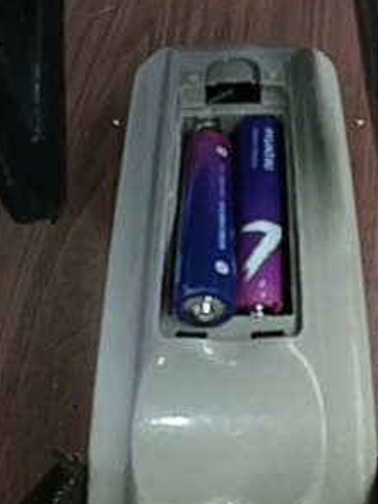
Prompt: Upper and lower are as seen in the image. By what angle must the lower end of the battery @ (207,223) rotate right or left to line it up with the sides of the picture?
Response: turn it right by 2 deg

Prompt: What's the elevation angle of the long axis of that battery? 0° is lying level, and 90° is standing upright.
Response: 15 deg

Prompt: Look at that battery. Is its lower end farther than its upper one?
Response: nope

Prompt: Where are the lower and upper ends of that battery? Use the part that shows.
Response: (203,325) and (212,120)

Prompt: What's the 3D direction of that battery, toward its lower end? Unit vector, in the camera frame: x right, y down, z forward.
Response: [-0.05, 0.84, -0.53]

